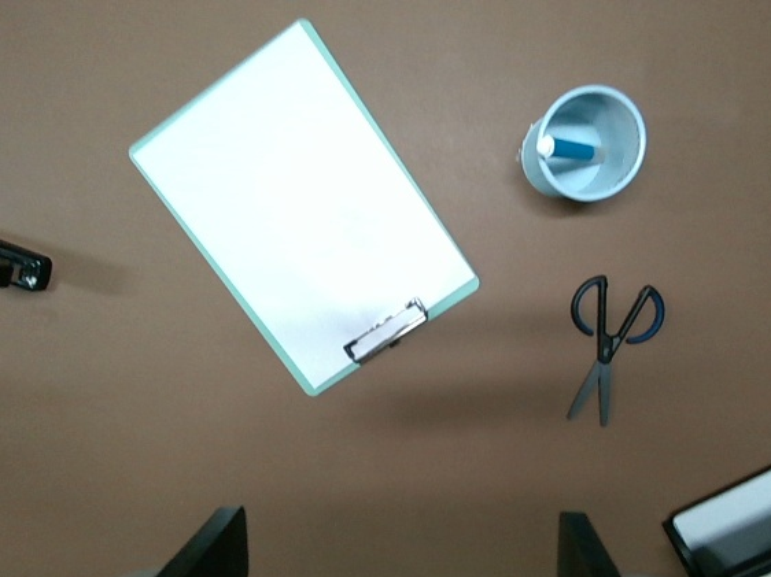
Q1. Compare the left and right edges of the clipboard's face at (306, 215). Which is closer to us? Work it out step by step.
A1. Normal (right, down, forward): (-0.11, 0.11, -0.99)
Result: The right edge

